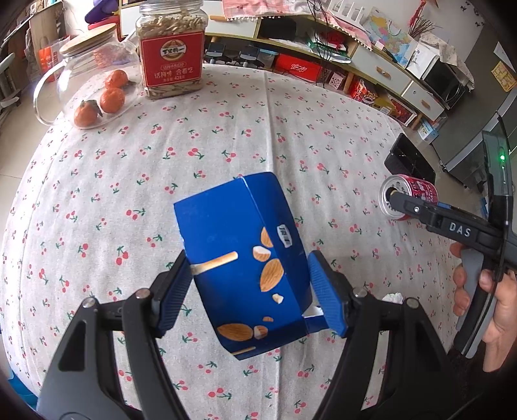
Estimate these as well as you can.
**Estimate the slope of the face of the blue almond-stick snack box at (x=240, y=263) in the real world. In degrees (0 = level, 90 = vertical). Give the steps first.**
Normal (right, down, forward): x=-0.03, y=-0.21, z=-0.98
Up: x=0.24, y=-0.41, z=-0.88
Result: 20 deg

